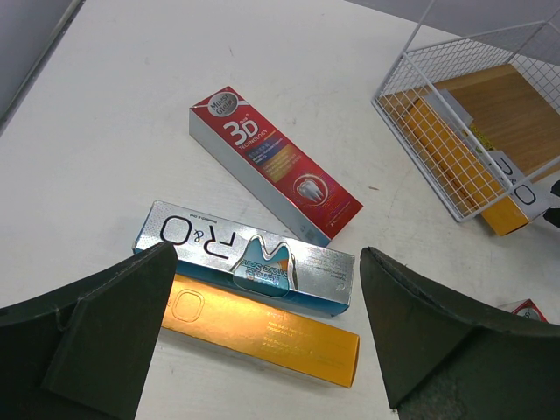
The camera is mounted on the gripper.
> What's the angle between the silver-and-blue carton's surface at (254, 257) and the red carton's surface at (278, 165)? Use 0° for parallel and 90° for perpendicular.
2°
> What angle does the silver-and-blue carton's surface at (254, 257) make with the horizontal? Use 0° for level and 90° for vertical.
2°
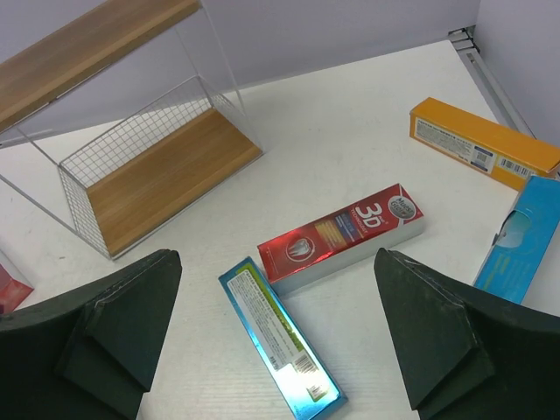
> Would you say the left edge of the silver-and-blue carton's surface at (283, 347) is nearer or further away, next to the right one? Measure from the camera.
Further away
